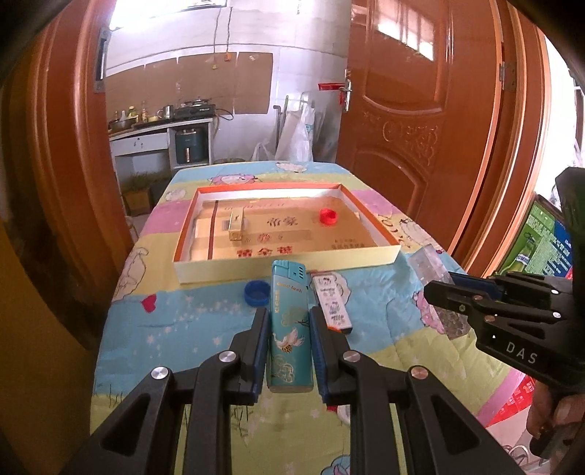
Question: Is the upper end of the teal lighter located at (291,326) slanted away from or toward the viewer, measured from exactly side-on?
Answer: Away from the viewer

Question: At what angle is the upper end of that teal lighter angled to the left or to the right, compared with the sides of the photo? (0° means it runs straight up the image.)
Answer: 2 deg to the left

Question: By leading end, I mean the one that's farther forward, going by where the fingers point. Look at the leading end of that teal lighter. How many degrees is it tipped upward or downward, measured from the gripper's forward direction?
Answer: 37 deg upward

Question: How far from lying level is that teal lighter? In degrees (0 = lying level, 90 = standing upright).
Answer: 14 deg

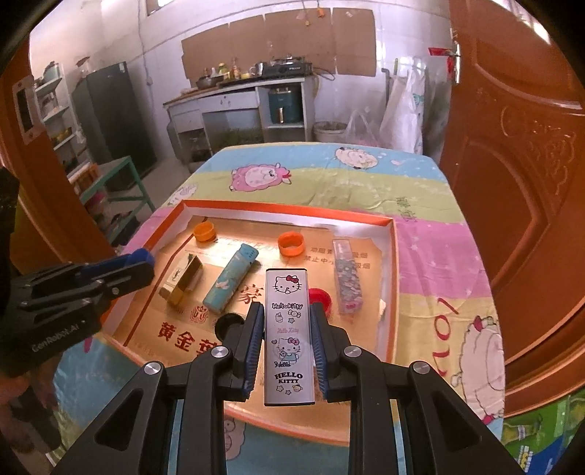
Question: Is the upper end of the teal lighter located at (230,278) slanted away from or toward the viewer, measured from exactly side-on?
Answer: Away from the viewer

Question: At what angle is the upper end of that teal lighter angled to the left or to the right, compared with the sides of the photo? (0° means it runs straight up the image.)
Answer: 32 deg to the right

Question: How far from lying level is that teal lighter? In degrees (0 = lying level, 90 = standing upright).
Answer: 3 deg

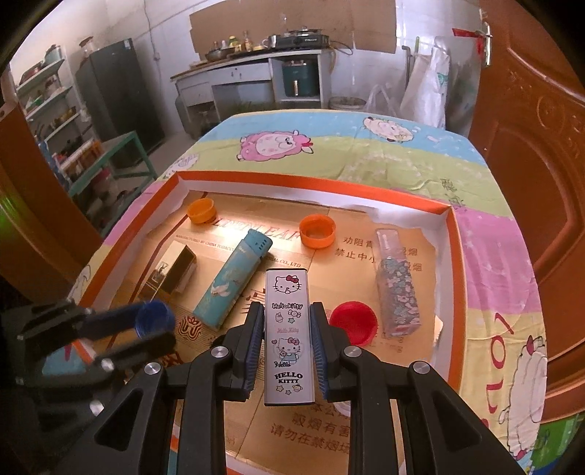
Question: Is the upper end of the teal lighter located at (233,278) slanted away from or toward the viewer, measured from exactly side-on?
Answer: Away from the viewer

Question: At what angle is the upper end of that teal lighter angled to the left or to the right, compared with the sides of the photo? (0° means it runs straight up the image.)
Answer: 33 deg to the right

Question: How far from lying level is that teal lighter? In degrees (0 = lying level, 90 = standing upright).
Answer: 5 deg

